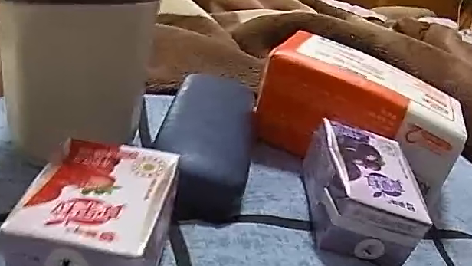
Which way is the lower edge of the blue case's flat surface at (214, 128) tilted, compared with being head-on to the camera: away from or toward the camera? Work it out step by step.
Normal (right, down, forward): x=0.29, y=-0.84, z=-0.46
Result: toward the camera
